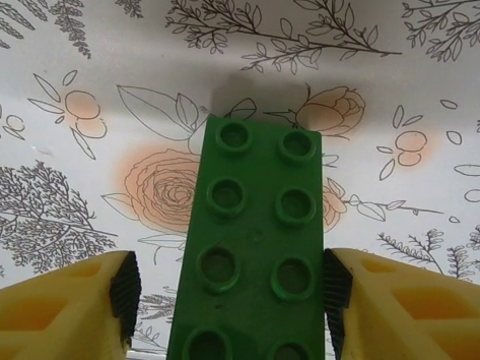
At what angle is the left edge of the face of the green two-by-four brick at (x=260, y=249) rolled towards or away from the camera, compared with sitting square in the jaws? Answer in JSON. {"direction": "towards", "degrees": 5}
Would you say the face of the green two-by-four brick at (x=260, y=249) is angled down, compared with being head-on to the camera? no
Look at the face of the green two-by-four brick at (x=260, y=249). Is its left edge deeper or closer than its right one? closer
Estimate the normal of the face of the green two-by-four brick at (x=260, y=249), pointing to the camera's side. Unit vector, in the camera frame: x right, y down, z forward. (0.10, -0.38, -0.92)
